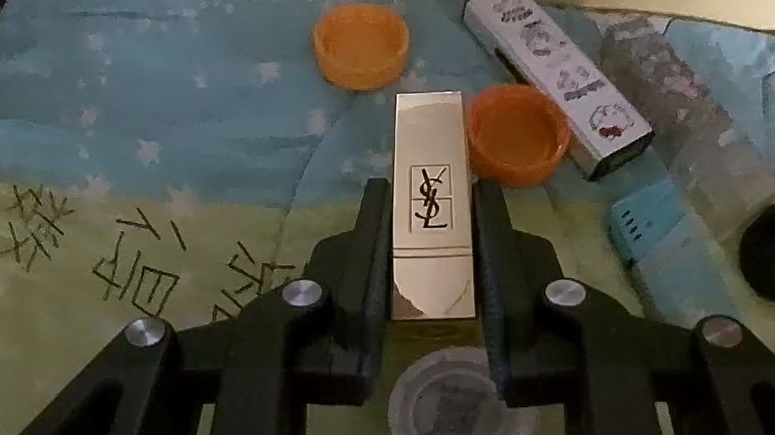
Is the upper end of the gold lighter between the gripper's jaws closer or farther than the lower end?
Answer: farther
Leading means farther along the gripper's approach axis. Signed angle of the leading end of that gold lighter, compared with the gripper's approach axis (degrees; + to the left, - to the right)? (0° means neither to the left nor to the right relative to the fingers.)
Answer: 0
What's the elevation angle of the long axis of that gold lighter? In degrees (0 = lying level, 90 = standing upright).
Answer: 2 deg
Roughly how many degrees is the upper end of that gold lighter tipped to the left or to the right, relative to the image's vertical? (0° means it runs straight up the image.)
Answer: 0 deg
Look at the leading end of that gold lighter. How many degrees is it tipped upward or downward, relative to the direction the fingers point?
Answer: 34 deg upward
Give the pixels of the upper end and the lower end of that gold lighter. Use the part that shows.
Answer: 430,91 and 431,319
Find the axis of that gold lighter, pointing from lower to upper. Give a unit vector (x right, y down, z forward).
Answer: x=0.04, y=-0.92, z=0.39
